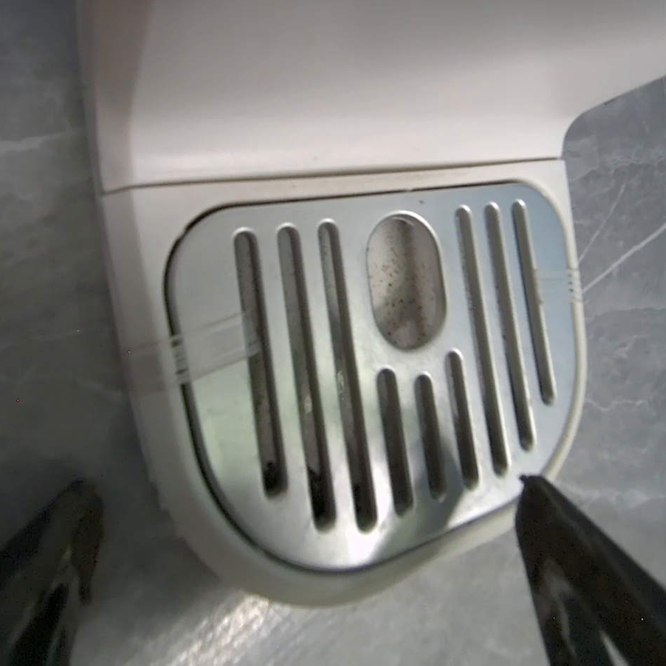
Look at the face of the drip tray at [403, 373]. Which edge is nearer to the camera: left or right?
The left edge

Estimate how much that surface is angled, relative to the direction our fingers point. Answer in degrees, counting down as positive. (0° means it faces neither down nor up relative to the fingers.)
-35

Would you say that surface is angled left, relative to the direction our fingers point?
No

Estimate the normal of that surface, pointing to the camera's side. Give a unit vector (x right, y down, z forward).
x=0.41, y=0.05, z=-0.91

